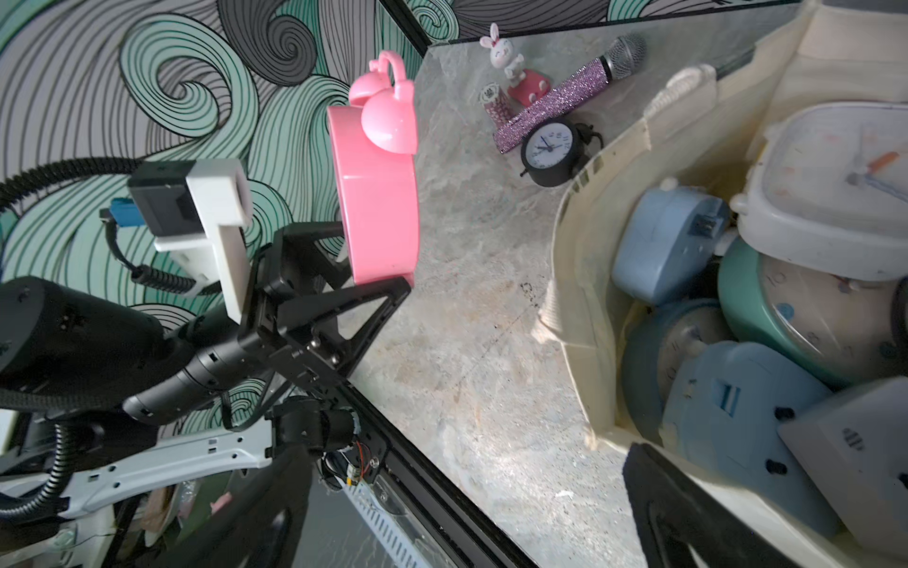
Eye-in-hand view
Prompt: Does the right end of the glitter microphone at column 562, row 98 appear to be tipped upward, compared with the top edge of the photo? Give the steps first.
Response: Ends: right column 645, row 44; left column 495, row 142
Result: Yep

